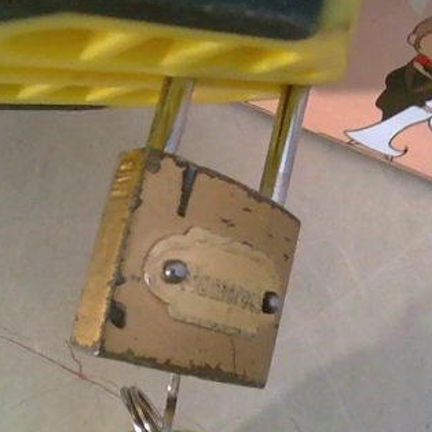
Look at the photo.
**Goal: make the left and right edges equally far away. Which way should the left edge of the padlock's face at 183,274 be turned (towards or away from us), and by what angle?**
turn it away from us by 34°

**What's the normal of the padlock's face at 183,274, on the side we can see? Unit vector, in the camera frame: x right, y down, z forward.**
(0.60, -0.06, -0.80)

